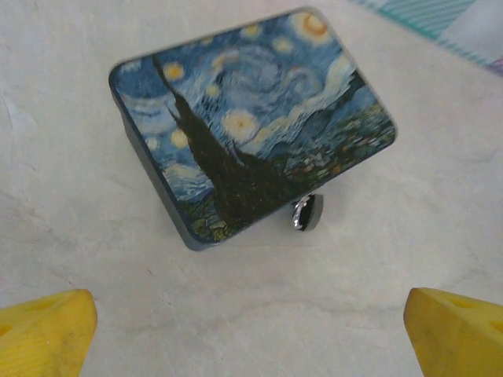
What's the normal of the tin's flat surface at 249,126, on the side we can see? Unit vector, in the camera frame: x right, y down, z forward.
[0.25, -0.26, -0.93]
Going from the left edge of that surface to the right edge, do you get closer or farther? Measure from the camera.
Farther.
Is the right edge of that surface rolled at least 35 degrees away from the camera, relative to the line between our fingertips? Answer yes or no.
No.
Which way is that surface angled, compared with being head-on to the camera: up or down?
Up.
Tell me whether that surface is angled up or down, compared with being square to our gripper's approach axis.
Up.
